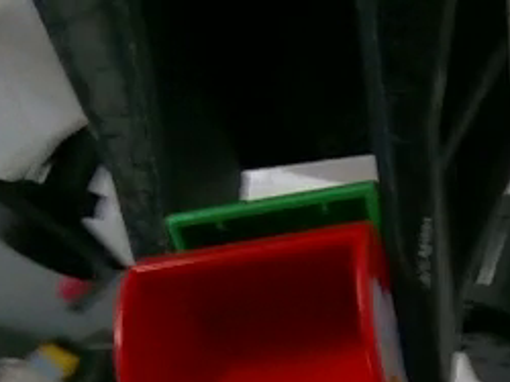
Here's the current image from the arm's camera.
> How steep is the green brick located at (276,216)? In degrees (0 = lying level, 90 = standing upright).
33°
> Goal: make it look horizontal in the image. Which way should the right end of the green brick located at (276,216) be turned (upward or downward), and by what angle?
turn it 10° down
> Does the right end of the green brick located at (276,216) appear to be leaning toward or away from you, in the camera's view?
toward
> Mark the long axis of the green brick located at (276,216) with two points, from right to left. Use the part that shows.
(379,198) and (169,235)
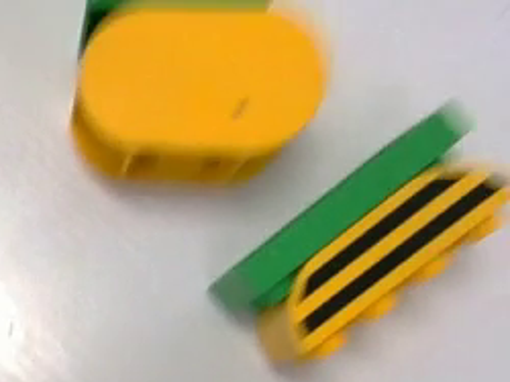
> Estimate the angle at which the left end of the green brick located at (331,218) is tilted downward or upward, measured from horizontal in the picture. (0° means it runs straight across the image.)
40° down
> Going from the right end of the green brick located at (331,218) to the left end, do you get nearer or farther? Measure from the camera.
nearer
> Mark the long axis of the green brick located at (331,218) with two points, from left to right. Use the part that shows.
(224,307) and (459,111)
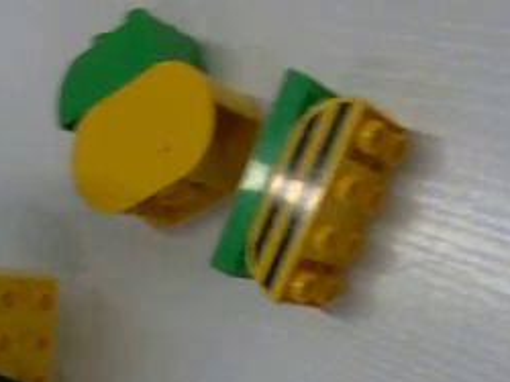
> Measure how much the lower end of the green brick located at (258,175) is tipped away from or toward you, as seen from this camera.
2° away
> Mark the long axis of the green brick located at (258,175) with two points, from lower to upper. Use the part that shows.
(218,270) and (300,72)
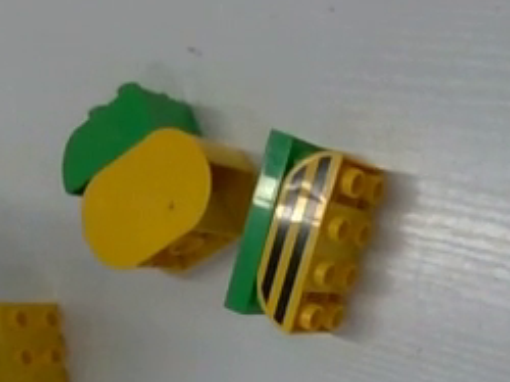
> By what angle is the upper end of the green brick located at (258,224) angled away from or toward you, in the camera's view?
6° toward
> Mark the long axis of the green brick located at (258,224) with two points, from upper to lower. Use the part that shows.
(283,133) and (234,311)
